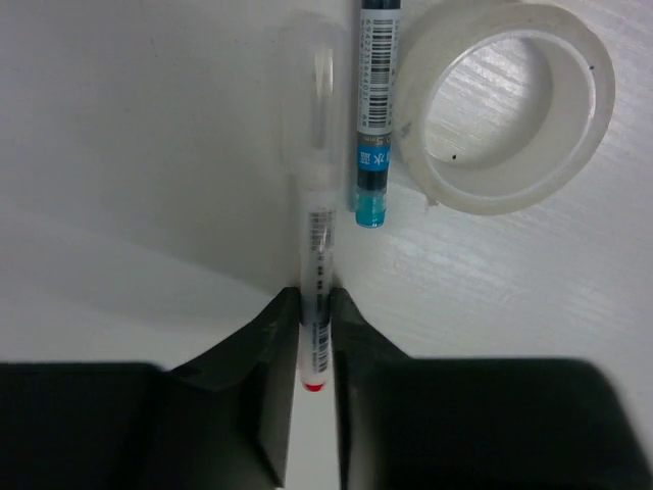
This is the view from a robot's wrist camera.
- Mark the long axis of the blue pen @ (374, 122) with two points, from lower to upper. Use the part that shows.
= (370, 227) and (379, 0)
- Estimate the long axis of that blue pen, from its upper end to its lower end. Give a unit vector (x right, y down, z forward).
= [0.02, 0.85, 0.52]
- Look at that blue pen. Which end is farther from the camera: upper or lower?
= Lower.
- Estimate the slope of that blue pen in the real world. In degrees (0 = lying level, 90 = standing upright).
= 1 degree.
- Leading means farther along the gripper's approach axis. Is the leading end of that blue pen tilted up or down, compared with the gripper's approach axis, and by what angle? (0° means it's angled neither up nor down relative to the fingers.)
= Up by 72 degrees.
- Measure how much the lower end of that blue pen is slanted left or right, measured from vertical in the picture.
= Left by 2 degrees.
